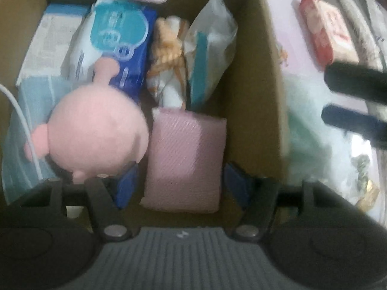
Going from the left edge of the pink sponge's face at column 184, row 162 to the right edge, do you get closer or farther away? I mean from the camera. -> farther away
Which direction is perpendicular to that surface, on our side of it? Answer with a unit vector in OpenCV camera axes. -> (0.26, -0.03, -0.96)
